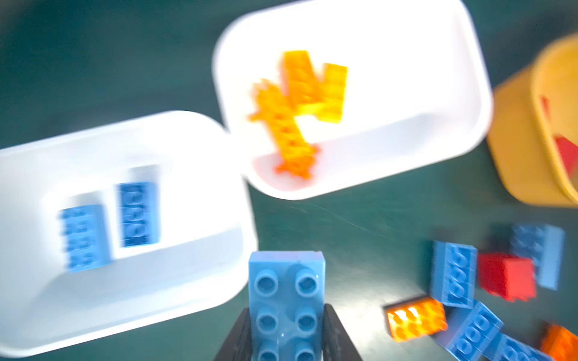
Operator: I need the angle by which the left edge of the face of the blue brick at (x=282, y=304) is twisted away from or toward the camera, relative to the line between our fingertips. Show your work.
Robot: Normal (right, down, forward): x=0.00, y=0.06, z=-1.00
Line between the fingertips: x=1.00, y=0.00, z=0.02
Result: Away by 1°.
